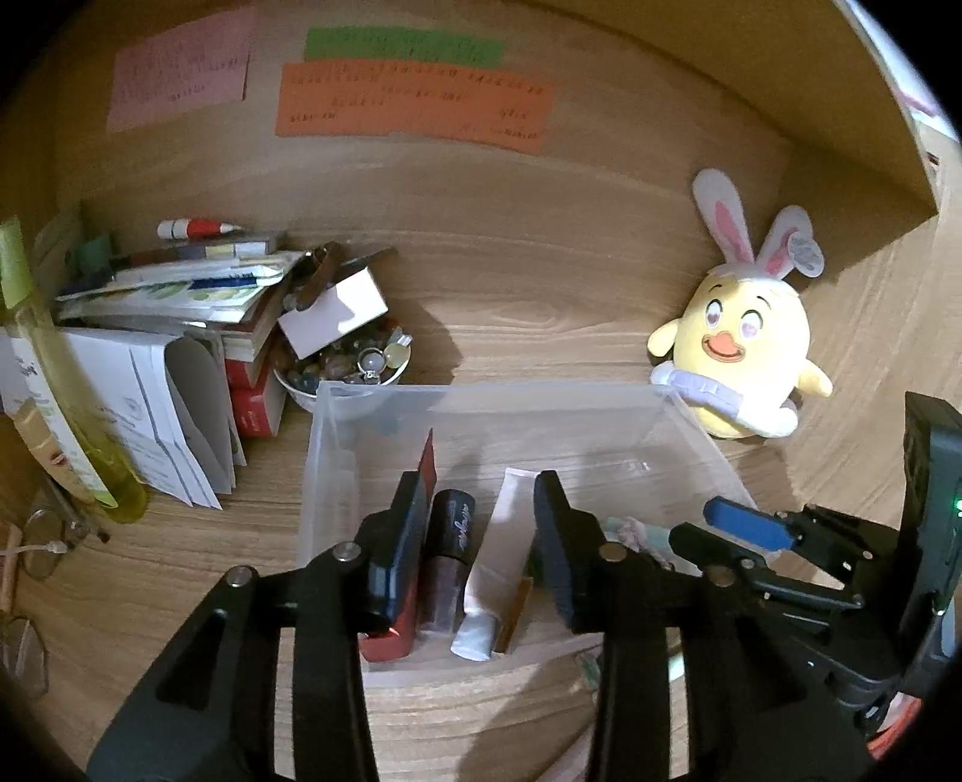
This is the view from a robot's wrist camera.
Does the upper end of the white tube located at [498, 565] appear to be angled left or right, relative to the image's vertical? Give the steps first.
Ends: upper [525, 469]; lower [468, 659]
Result: Right.

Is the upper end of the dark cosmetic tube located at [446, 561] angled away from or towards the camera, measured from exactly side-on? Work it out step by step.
Ends: upper [457, 489]; lower [435, 633]
Axis, lower to upper (right, down, forward): [0.10, -0.74, 0.67]
Result: Away.

